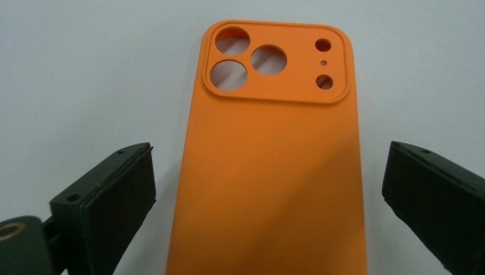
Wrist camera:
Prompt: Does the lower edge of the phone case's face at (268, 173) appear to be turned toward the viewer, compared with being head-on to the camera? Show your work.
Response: Normal (right, down, forward): [-0.01, -0.29, -0.96]
Result: yep

